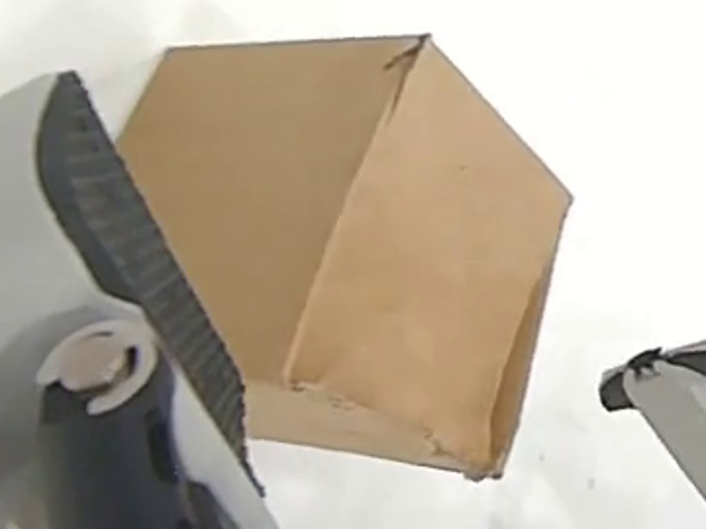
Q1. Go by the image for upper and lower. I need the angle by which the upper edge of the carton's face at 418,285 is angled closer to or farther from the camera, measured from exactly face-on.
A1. 8 deg closer to the camera.

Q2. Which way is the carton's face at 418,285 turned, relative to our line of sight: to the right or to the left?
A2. To the right.

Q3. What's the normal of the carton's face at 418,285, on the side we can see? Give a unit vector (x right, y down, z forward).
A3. [0.72, 0.08, -0.69]

